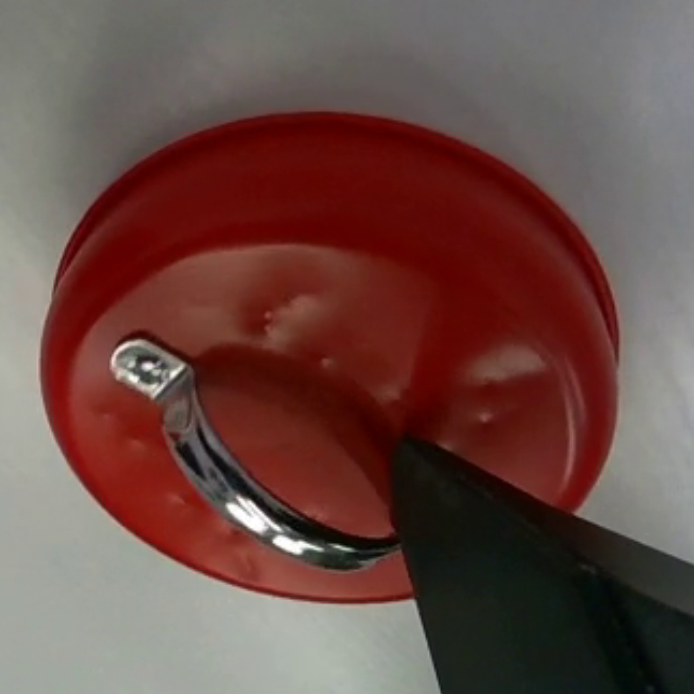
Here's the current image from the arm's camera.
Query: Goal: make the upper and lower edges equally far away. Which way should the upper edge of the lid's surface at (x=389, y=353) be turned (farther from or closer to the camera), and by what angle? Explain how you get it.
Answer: Normal (right, down, forward): [-0.02, 0.53, -0.84]
Result: turn it 33 degrees farther from the camera
